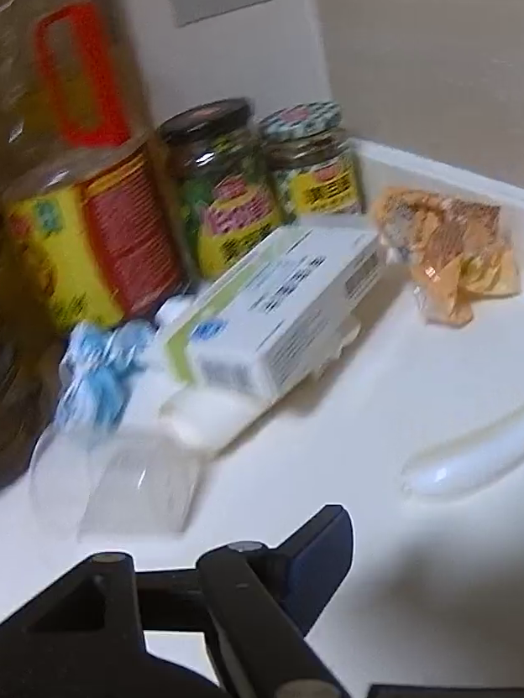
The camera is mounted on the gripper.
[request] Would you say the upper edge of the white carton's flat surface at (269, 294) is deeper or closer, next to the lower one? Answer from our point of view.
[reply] Deeper
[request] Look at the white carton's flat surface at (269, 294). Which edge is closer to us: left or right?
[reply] Right
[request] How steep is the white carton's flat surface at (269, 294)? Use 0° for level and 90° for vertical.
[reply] 1 deg
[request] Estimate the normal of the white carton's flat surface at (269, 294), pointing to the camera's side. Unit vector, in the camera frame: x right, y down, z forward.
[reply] [-0.27, -0.80, -0.54]
